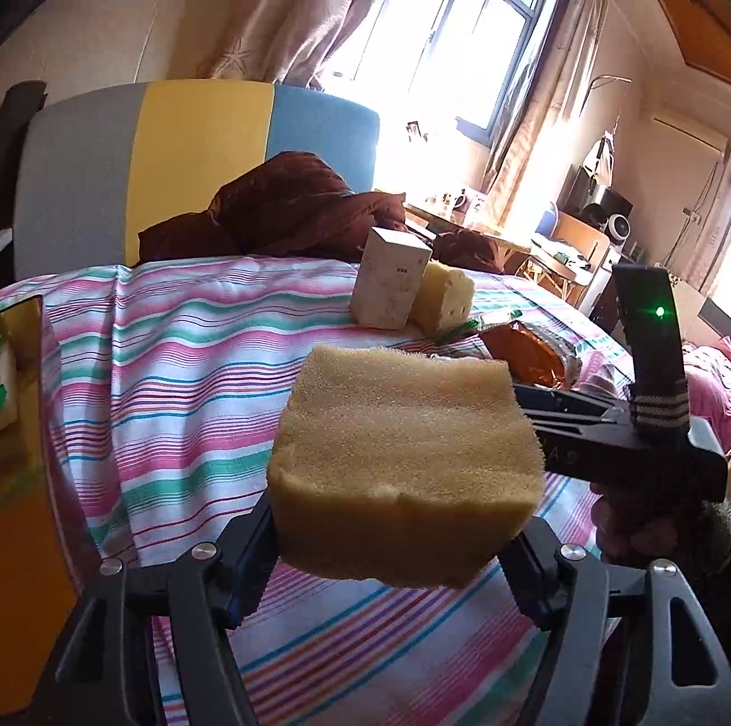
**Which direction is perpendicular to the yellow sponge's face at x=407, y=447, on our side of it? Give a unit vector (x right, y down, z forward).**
(0.02, -0.78, -0.62)

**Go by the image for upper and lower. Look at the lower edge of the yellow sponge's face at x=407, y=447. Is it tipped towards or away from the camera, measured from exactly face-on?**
towards

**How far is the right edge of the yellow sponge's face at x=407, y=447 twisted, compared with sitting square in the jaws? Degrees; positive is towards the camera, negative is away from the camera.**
-3

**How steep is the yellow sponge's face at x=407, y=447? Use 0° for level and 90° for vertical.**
14 deg

